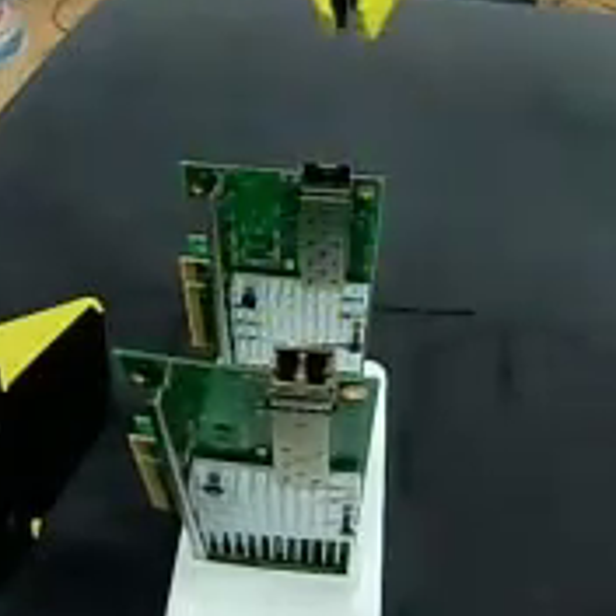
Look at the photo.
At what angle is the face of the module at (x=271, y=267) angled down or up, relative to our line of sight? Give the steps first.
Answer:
Normal (right, down, forward): x=-0.13, y=0.70, z=-0.71
Result: 42° down.
